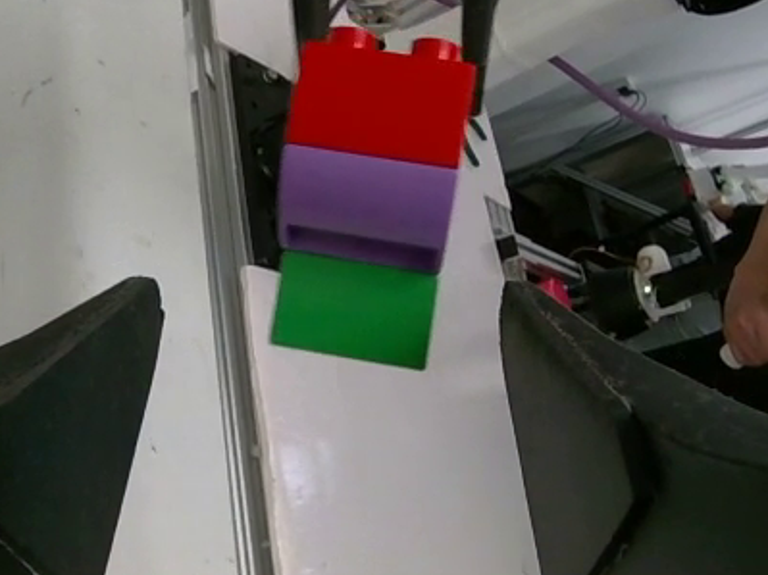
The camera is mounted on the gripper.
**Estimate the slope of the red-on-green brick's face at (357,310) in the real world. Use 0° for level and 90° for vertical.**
64°

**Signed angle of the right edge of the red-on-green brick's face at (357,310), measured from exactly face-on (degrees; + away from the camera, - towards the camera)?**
-4

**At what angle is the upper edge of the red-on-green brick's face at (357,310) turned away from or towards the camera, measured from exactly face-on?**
8° towards the camera

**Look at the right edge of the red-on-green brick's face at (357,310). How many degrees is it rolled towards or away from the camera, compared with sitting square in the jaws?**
3° towards the camera

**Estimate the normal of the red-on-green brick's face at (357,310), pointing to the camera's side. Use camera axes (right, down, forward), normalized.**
x=-0.03, y=0.11, z=-0.99

